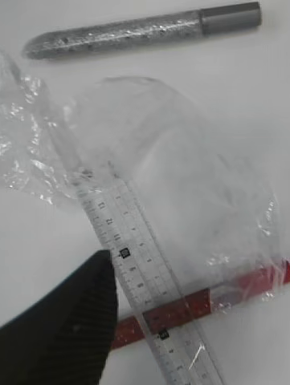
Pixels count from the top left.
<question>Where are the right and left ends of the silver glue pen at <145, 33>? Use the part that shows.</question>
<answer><261, 15> and <21, 51></answer>
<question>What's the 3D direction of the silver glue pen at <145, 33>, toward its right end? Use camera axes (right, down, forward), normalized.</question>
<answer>[0.98, -0.17, -0.11]</answer>
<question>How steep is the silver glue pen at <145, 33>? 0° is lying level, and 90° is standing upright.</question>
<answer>4°</answer>
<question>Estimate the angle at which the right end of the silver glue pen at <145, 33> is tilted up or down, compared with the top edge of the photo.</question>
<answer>up by 9°</answer>
